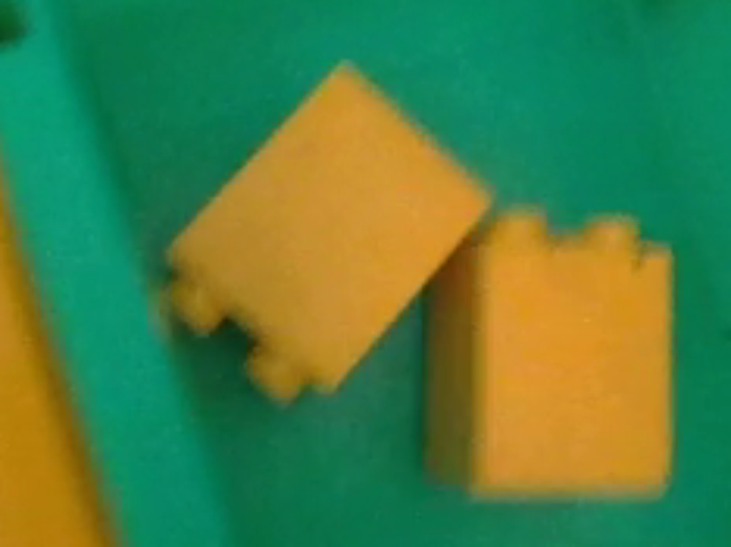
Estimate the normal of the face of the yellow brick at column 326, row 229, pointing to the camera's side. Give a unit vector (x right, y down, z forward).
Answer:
[0.14, -0.09, -0.99]
